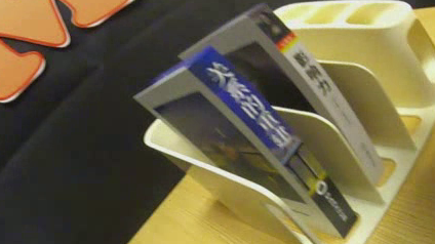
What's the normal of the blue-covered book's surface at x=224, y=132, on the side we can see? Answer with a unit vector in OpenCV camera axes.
[-0.64, 0.66, -0.40]

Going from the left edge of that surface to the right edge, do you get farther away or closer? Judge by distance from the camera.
closer

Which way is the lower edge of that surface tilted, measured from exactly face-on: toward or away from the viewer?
away

